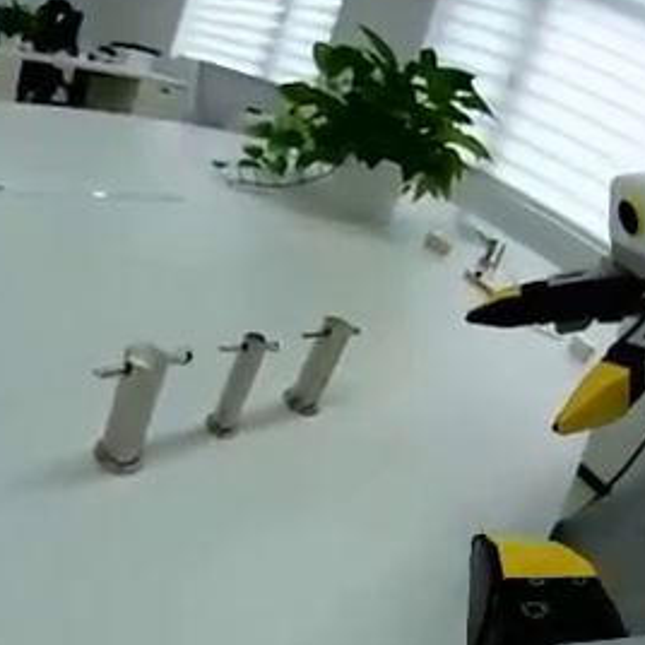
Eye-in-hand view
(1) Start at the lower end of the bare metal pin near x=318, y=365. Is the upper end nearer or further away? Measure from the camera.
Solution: nearer
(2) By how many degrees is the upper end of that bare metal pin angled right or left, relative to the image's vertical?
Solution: 26° right
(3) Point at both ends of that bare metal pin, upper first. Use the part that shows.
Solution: x=340, y=319 and x=295, y=412
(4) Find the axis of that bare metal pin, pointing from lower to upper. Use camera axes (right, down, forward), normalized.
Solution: (0.39, -0.85, -0.35)
